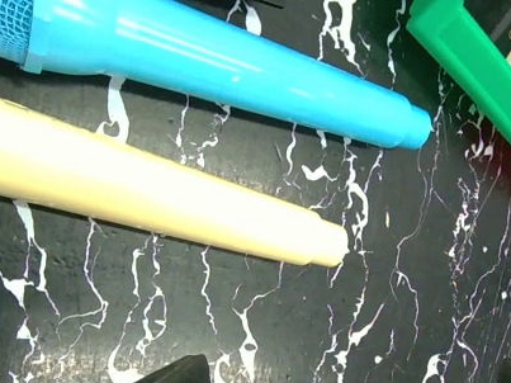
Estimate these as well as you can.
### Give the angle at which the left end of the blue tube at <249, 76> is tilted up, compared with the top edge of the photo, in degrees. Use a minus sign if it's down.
16

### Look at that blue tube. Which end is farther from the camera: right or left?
Right

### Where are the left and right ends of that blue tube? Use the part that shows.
<22, 10> and <430, 129>

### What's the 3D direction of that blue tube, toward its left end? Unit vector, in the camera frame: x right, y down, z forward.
[-0.87, -0.09, -0.48]

